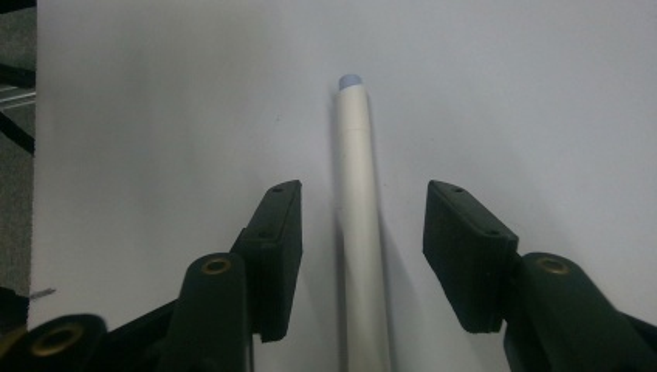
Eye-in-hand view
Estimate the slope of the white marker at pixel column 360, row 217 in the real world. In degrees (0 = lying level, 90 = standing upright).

0°

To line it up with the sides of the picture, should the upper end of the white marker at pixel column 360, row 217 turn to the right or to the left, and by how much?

turn it to the right by 4°

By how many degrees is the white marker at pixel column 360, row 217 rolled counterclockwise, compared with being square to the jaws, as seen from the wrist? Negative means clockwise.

2

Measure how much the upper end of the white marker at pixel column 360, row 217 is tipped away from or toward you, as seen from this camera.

away from me by 21°

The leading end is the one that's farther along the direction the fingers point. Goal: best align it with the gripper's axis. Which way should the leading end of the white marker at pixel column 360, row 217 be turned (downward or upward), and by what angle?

turn it downward by 49°

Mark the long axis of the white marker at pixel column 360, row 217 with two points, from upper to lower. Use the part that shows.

column 351, row 74 and column 369, row 371

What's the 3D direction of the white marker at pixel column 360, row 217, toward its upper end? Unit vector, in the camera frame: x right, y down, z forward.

(-0.02, -0.92, 0.39)

